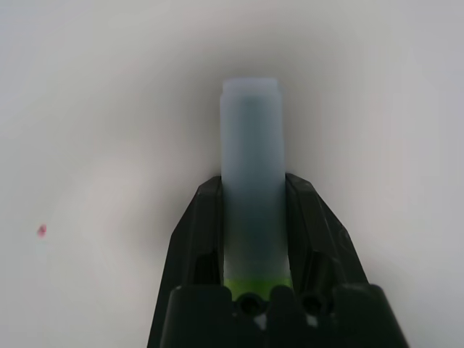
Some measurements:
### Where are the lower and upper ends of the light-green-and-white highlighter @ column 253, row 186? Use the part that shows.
column 256, row 298 and column 250, row 77

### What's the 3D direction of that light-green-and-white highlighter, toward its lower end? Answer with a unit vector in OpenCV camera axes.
x=0.02, y=1.00, z=-0.09

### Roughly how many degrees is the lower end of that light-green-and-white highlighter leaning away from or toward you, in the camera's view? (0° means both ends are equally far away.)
3° toward

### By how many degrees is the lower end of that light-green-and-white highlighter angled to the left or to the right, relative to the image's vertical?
2° right

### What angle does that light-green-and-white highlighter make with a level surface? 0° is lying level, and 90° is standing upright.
4°

